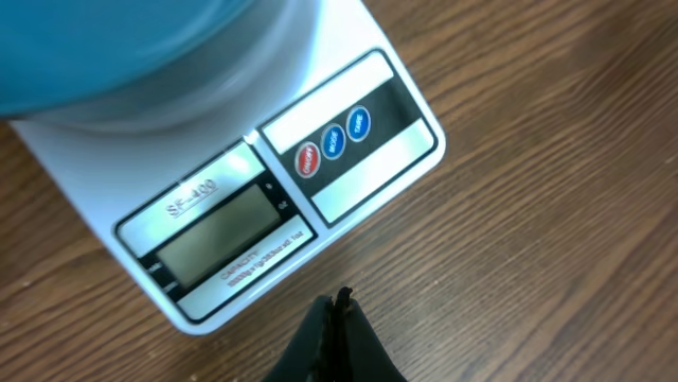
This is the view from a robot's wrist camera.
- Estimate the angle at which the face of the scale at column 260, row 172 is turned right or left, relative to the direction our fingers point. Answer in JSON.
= {"direction": "right", "degrees": 12}
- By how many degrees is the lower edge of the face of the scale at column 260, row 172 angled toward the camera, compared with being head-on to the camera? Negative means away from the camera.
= -1
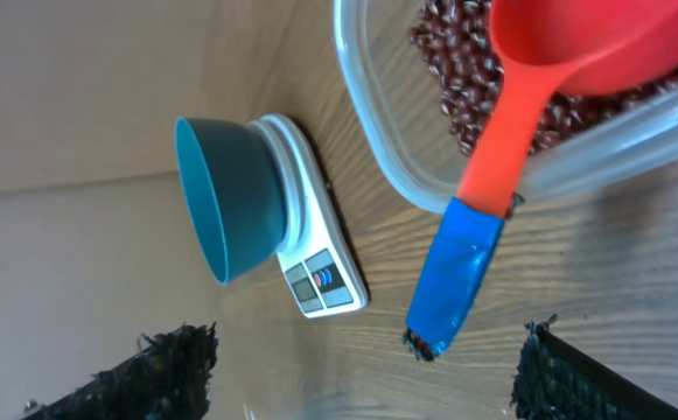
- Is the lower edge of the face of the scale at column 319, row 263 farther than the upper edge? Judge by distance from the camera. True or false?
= true
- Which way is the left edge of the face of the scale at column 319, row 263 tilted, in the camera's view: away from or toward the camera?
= away
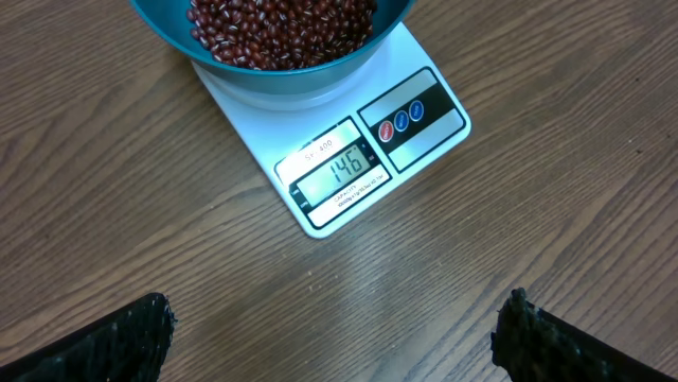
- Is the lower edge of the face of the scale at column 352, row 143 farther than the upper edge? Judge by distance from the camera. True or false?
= false
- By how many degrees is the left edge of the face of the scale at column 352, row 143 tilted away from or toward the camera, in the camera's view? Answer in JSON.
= {"direction": "toward", "degrees": 9}
